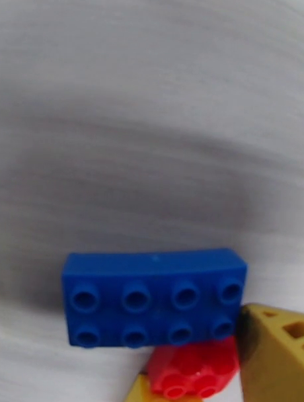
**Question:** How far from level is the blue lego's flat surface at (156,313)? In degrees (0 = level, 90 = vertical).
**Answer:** 4 degrees

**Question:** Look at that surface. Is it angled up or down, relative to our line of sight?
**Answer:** down

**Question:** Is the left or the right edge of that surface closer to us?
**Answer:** the left edge

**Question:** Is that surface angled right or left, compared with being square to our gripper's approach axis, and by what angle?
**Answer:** 2 degrees left

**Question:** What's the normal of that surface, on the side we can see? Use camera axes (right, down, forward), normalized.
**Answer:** x=0.14, y=0.13, z=-0.98

